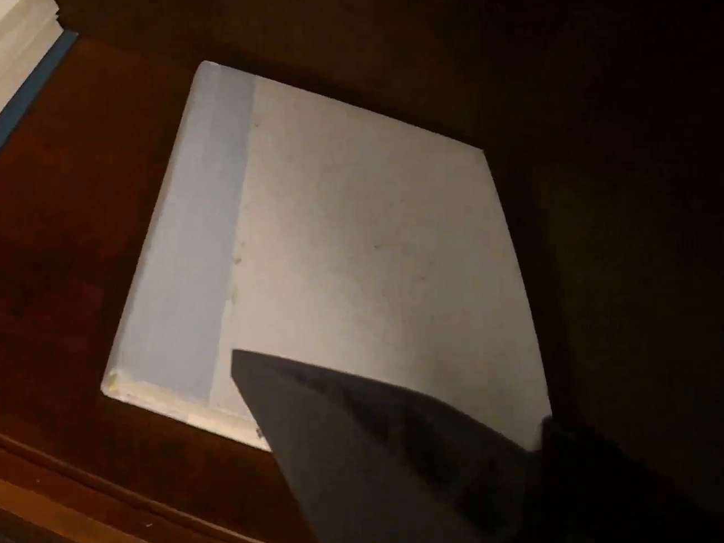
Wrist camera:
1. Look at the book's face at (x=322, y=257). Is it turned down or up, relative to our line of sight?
Up.
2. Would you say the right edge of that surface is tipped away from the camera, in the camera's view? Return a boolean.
True
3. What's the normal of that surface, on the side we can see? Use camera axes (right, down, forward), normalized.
(0.47, -0.60, -0.65)
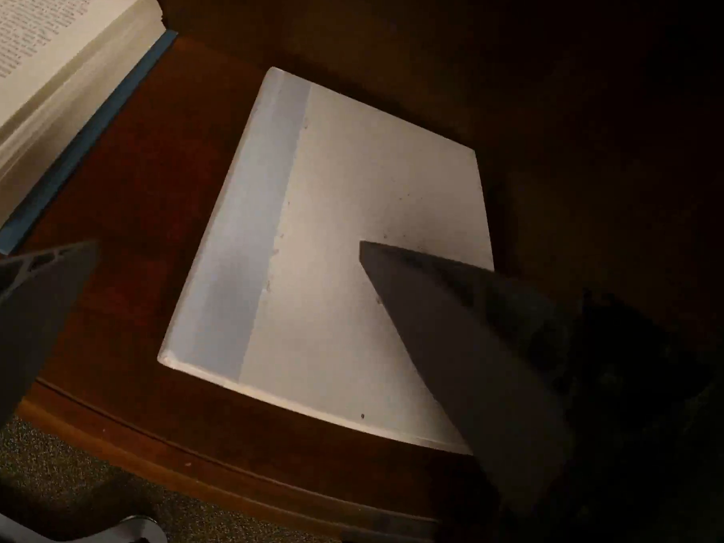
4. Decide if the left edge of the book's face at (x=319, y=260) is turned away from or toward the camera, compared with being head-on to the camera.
Toward the camera.
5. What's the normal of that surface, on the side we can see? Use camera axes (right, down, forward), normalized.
(0.48, -0.38, -0.79)
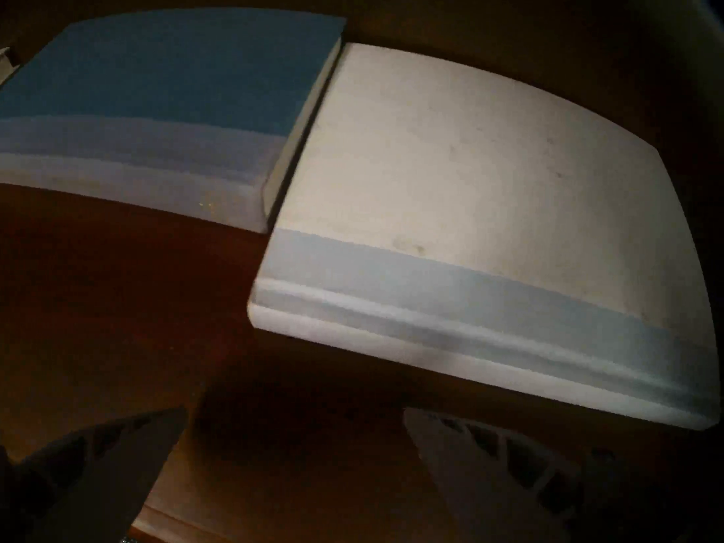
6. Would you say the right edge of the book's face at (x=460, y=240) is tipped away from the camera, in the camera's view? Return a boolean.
True
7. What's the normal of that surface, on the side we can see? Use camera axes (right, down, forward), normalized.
(0.15, -0.50, -0.85)
